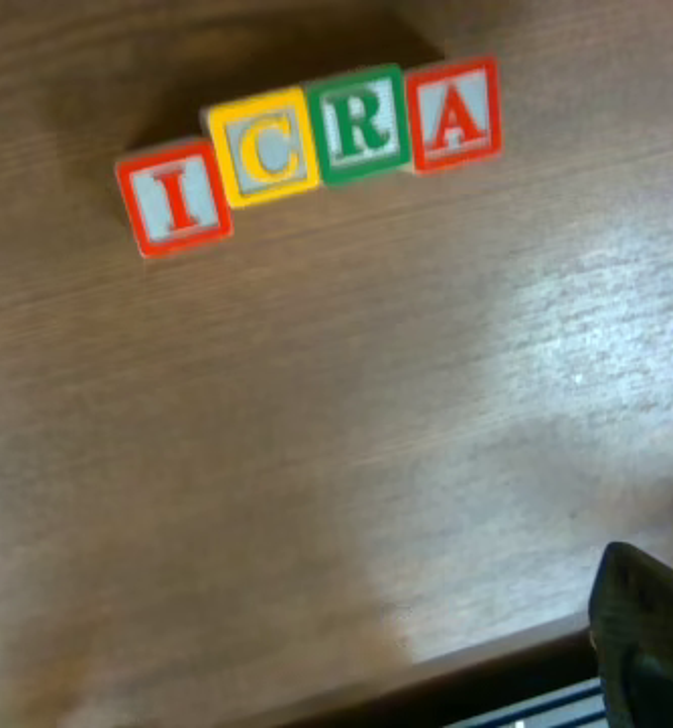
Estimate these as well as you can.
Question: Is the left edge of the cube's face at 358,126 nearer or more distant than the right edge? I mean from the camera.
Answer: nearer

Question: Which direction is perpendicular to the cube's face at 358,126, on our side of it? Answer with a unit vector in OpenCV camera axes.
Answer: (0.26, 0.37, -0.89)

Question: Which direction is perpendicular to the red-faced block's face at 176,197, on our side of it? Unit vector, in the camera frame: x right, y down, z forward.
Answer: (0.28, 0.38, -0.88)

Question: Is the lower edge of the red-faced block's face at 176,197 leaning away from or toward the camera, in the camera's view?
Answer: away from the camera

